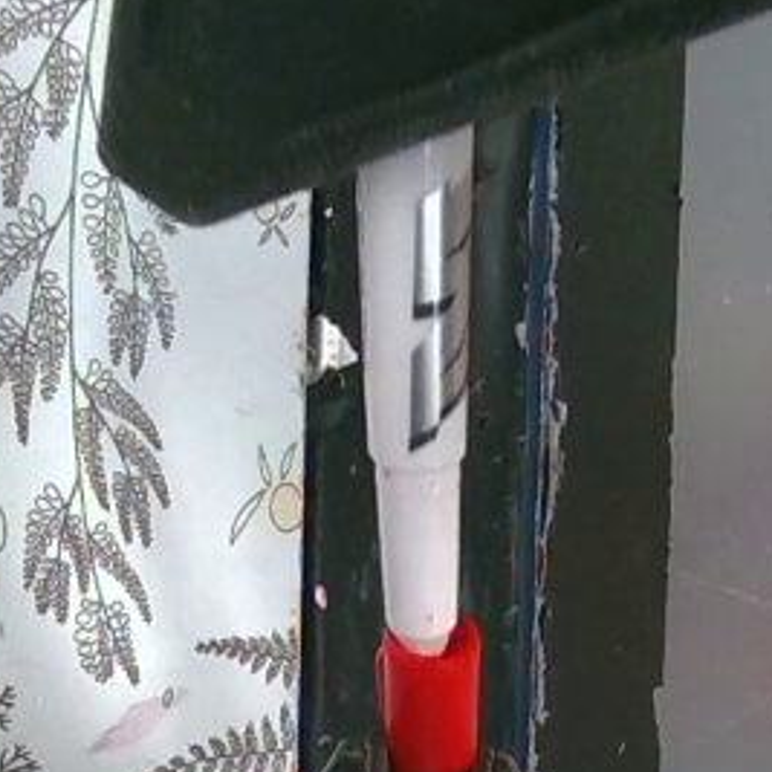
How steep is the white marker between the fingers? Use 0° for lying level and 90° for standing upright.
22°
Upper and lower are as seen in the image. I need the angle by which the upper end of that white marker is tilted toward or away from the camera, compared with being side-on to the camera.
29° toward the camera
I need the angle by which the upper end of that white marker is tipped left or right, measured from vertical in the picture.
2° left
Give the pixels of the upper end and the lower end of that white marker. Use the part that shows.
[407, 129] and [424, 654]
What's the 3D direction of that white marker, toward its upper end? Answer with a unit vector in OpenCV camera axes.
x=-0.04, y=-0.89, z=-0.45
